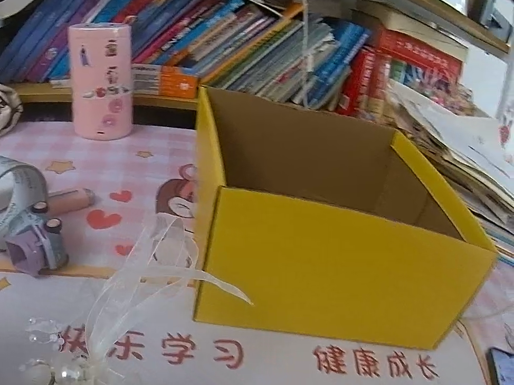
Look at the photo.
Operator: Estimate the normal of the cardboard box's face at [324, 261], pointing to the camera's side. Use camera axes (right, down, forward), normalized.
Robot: (0.13, 0.52, -0.84)
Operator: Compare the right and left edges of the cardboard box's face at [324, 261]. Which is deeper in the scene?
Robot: the right edge
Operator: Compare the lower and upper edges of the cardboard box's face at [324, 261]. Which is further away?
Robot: the lower edge
